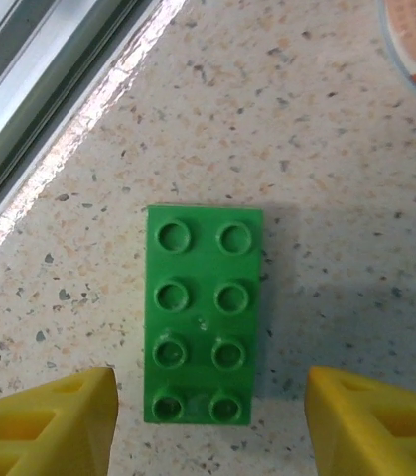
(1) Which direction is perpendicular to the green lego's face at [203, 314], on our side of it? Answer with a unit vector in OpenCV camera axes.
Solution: [0.03, 0.12, -0.99]
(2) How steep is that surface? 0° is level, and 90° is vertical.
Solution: 1°.
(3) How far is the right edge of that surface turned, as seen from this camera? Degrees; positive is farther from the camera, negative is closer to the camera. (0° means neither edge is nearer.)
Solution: 1
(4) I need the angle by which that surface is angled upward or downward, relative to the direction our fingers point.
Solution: Upward by 19°.
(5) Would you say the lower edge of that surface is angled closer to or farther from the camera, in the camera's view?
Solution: Farther from the camera.
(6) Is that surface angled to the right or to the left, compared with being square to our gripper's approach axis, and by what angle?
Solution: To the right by 2°.
